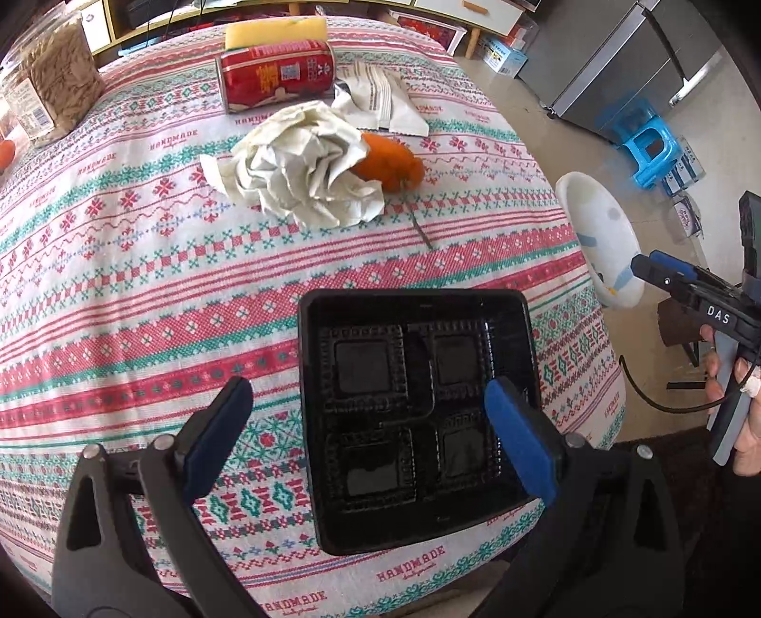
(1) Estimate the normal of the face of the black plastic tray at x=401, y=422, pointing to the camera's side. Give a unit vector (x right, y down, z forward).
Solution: [0.25, -0.26, -0.93]
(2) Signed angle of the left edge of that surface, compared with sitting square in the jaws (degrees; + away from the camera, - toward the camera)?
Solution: -11
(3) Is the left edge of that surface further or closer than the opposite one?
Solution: closer
